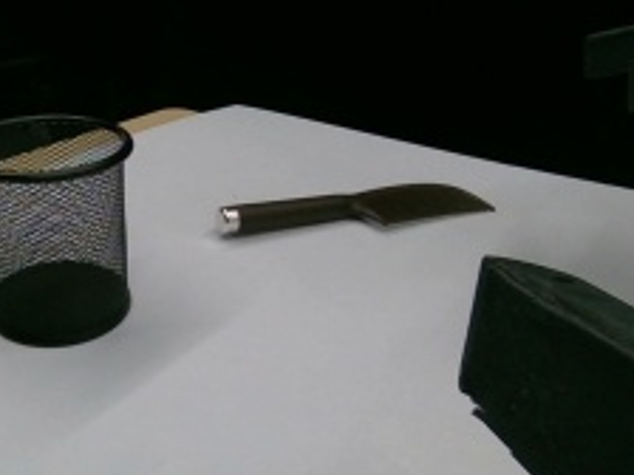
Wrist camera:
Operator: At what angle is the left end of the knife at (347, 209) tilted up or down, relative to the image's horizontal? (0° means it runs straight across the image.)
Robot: 6 degrees down.
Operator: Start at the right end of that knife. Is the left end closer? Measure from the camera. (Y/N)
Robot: Y
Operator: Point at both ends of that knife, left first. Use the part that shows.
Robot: (218, 222) and (493, 194)
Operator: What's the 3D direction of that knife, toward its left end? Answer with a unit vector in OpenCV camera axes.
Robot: [-0.85, 0.09, -0.53]
